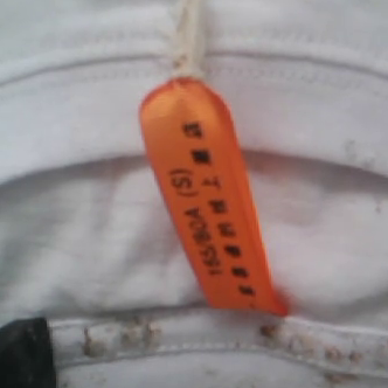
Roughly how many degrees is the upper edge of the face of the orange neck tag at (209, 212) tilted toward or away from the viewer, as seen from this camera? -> Toward by 29°.
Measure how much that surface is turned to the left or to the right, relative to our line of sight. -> Left by 11°.
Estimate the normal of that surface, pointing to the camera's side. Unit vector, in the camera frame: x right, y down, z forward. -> [-0.19, 0.46, -0.87]
